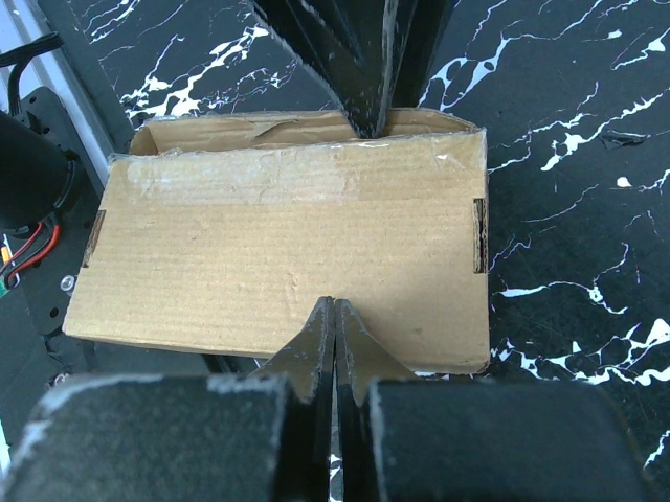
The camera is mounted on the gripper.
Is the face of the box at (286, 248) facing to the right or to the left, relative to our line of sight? Left.
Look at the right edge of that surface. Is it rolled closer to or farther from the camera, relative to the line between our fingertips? Closer.
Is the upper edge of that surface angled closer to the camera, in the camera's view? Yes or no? No.
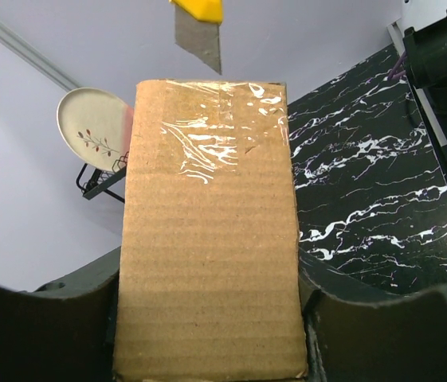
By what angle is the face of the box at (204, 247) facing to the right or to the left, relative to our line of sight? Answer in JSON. {"direction": "right", "degrees": 3}
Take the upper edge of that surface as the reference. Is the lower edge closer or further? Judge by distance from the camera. Closer.
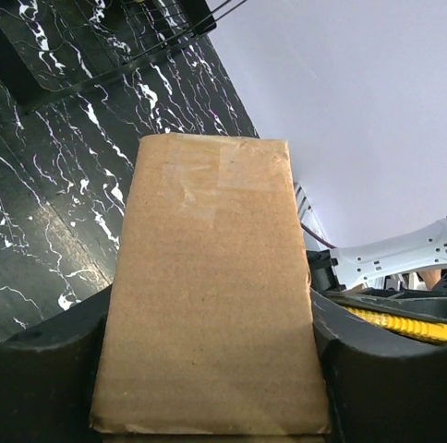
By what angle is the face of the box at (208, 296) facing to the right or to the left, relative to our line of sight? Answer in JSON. {"direction": "right", "degrees": 2}
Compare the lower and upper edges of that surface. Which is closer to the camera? Lower.
